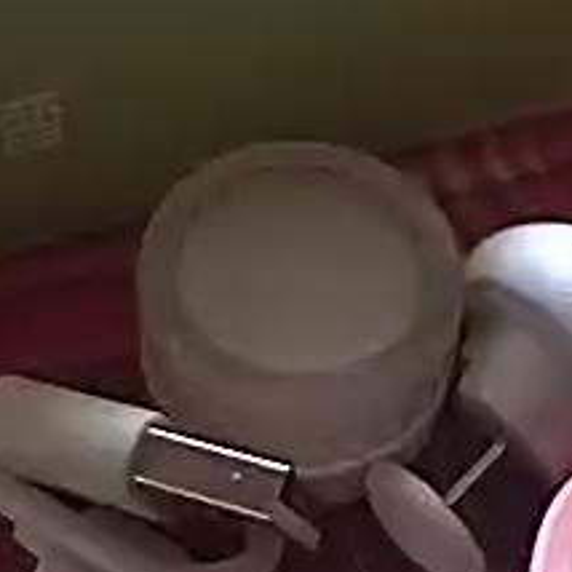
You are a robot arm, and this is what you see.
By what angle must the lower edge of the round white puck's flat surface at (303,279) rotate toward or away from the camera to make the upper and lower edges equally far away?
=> Turn it away from the camera by 33°.
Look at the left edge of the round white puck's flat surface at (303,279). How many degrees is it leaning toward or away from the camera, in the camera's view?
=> Toward by 2°.
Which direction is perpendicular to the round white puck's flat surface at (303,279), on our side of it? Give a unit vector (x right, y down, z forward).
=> [0.02, -0.55, -0.84]
